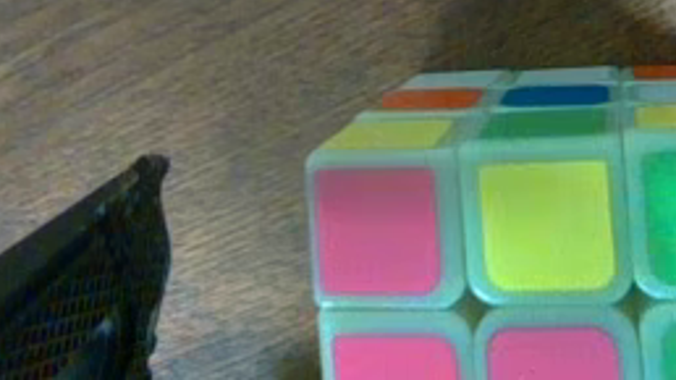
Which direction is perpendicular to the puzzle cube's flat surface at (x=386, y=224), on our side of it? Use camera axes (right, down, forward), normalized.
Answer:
[-0.34, 0.23, -0.91]
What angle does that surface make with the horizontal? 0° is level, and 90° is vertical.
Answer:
2°.
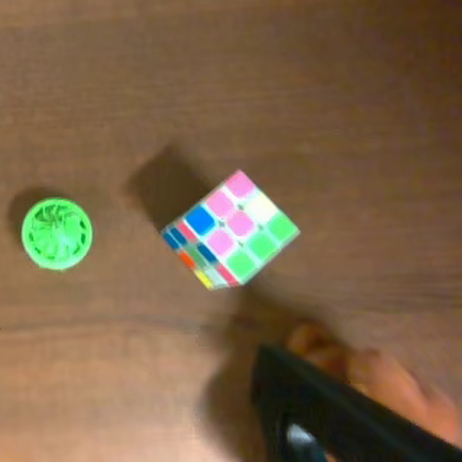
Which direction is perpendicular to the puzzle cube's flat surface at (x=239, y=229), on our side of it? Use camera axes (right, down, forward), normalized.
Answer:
[0.39, -0.19, -0.90]
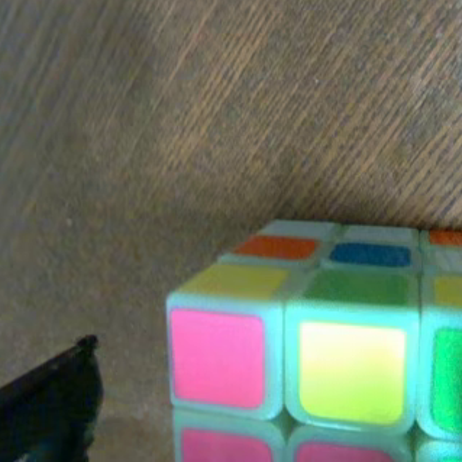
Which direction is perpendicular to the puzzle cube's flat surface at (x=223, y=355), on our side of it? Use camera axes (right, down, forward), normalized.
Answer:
[-0.34, 0.20, -0.92]
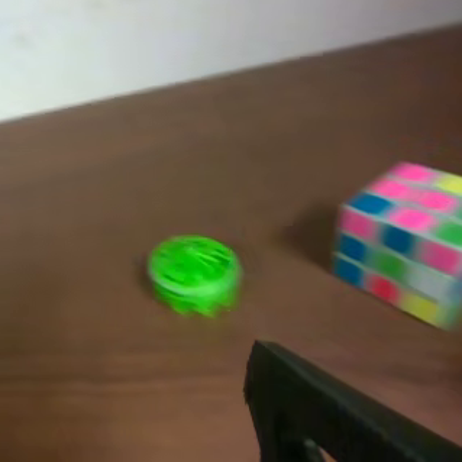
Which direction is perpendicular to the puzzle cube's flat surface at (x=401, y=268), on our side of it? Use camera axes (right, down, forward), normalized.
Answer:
[-0.64, 0.50, -0.58]
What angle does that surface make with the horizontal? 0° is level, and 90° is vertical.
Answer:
89°.
